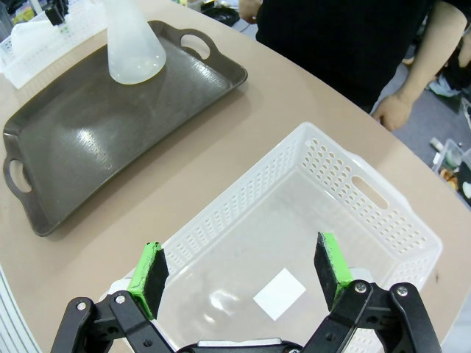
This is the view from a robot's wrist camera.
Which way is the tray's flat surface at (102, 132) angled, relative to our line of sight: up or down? up
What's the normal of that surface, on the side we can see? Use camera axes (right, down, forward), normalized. (0.00, -0.44, -0.90)
